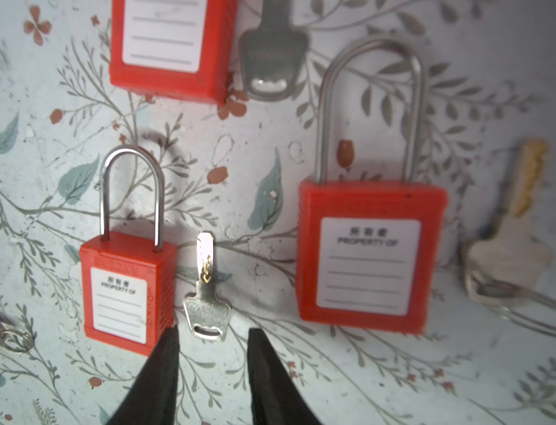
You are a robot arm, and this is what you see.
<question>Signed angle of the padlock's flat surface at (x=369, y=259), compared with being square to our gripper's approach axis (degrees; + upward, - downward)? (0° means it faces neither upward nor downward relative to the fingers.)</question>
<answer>13</answer>
